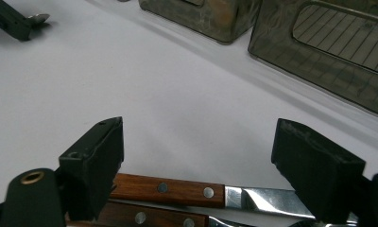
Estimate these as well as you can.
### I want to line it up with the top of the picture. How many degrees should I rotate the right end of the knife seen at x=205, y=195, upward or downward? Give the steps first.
Ends: right x=312, y=206; left x=112, y=185
Result: turn it 6 deg upward

